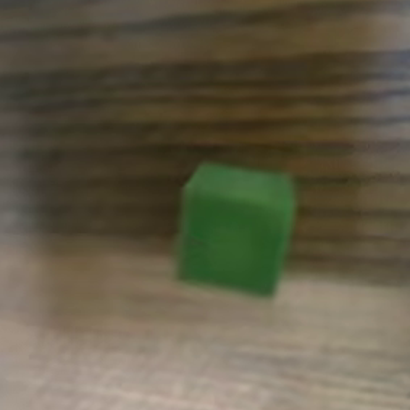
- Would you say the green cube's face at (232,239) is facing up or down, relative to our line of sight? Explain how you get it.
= Normal (right, down, forward): [-0.11, 0.23, -0.97]
Result: Down.
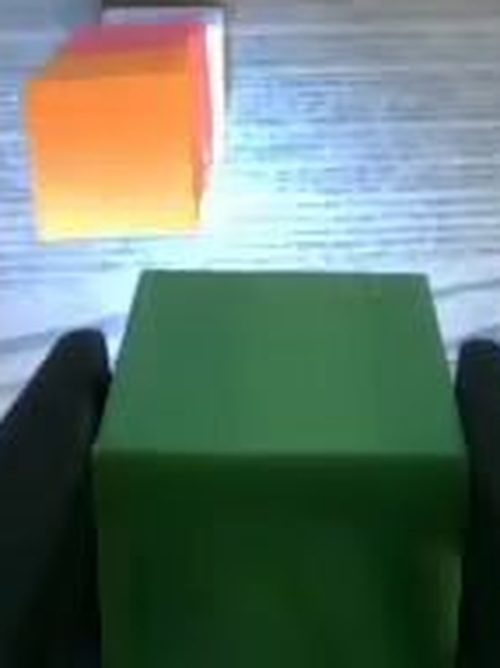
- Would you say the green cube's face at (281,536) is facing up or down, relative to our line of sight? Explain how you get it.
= Normal (right, down, forward): [-0.01, 0.42, -0.91]
Result: Down.
